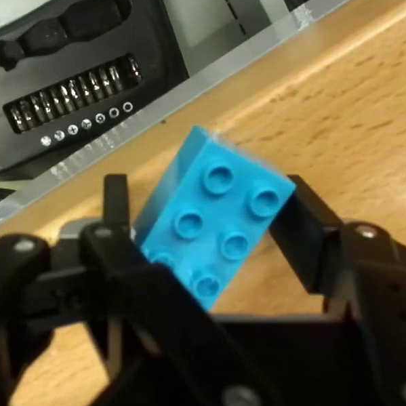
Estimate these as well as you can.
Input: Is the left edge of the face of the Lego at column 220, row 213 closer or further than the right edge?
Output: Closer
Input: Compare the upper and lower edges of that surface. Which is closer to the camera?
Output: Upper
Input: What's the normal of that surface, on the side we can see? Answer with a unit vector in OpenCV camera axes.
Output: (0.22, 0.36, -0.91)
